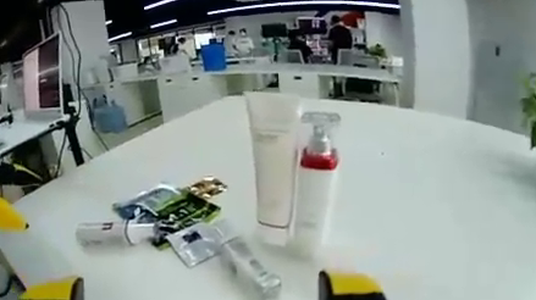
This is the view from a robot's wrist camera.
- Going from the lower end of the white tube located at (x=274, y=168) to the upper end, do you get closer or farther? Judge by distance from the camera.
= closer
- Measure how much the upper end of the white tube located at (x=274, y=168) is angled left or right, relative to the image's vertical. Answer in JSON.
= {"direction": "right", "degrees": 1}
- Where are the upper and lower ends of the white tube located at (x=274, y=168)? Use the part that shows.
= (x=273, y=92) and (x=271, y=244)
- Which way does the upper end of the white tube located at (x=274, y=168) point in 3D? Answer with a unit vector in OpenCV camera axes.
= [-0.01, -0.94, -0.34]
